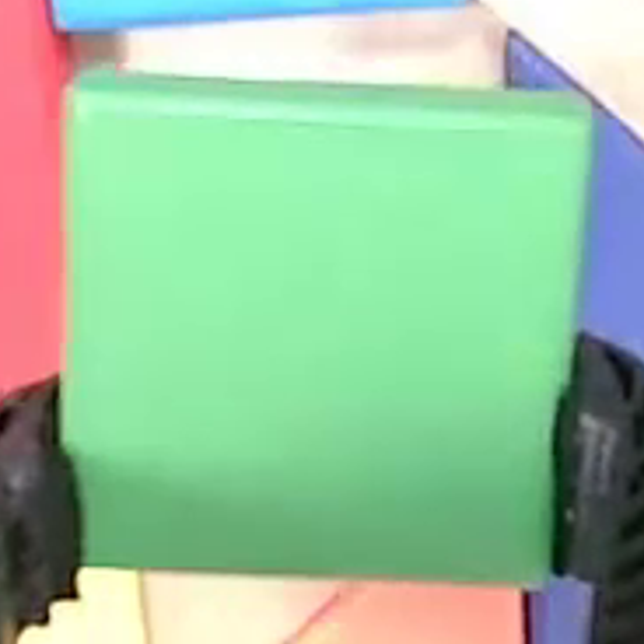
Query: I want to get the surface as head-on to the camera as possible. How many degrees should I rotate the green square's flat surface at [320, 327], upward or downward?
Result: Turn it 16° up.
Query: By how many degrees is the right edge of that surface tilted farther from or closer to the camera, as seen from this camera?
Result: 1° closer.
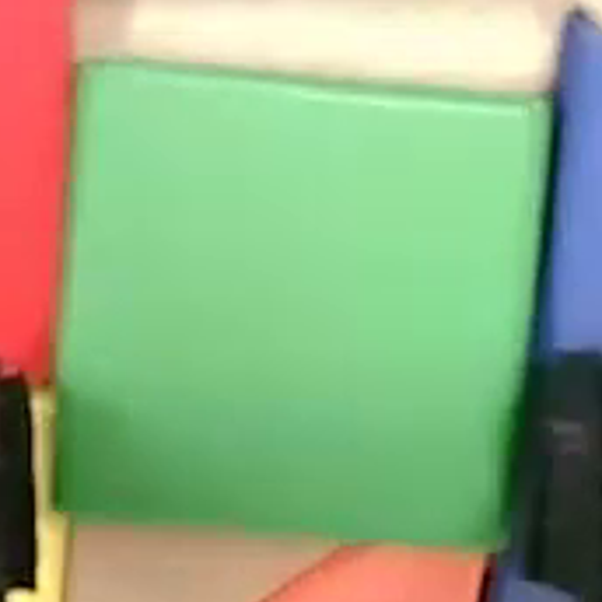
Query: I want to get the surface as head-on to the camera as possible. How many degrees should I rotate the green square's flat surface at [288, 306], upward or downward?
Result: Turn it 23° up.
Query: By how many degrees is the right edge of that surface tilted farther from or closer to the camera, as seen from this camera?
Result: 5° farther.
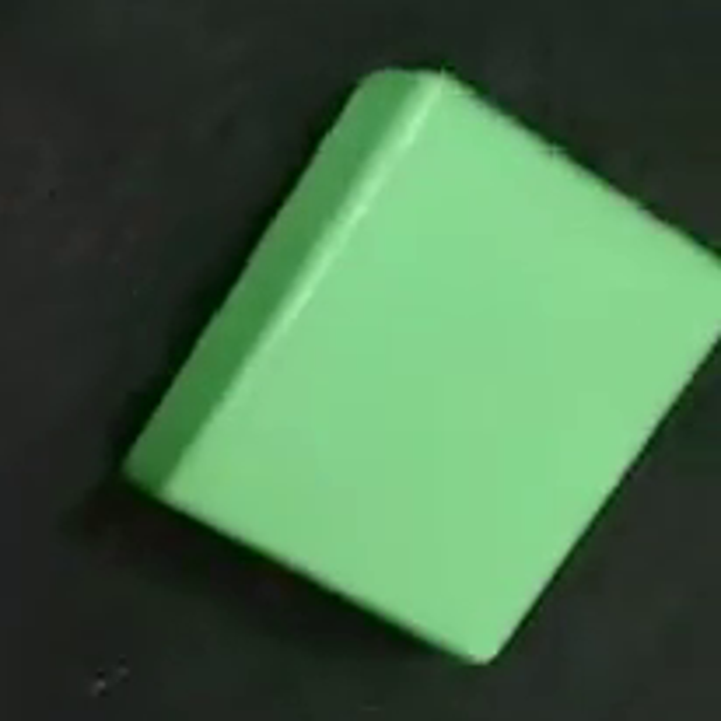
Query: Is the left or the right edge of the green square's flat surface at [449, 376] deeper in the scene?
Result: Right.
